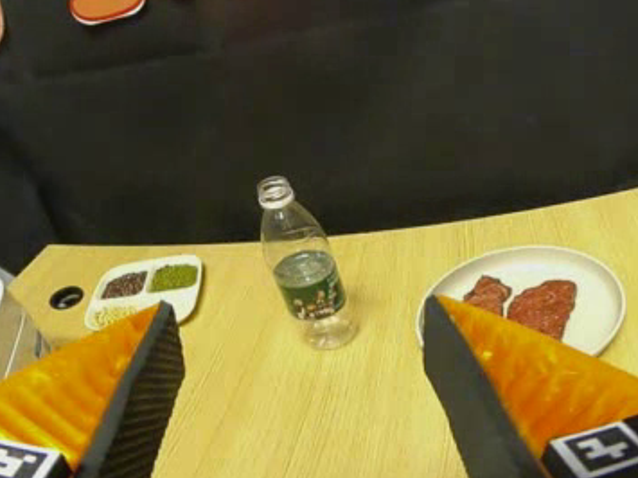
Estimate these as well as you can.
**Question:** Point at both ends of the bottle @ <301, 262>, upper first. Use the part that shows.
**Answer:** <267, 177> and <336, 347>

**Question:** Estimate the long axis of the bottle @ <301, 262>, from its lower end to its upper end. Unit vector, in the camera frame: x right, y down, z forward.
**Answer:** [-0.28, -0.84, -0.46]

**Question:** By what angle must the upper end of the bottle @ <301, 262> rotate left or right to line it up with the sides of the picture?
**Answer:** turn it 22 deg right

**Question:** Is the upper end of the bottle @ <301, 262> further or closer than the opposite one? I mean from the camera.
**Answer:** closer

